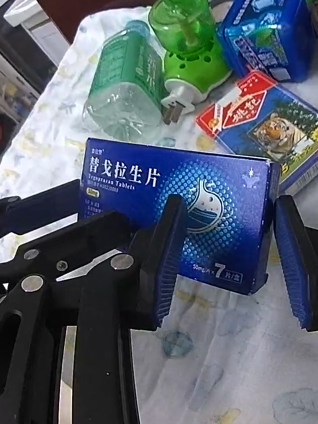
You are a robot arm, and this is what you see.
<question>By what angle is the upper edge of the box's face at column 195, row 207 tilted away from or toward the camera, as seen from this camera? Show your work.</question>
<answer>Normal (right, down, forward): (-0.61, 0.05, -0.79)
Result: Toward the camera by 3°.</answer>
